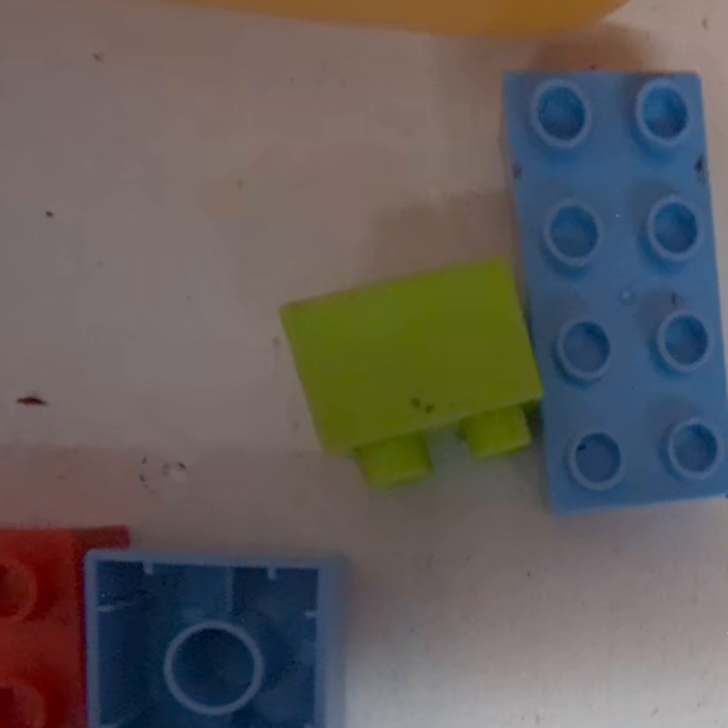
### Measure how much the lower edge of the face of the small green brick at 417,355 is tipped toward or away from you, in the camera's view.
toward me by 8°

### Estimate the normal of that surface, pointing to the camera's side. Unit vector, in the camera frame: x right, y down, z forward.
[-0.12, -0.12, -0.98]

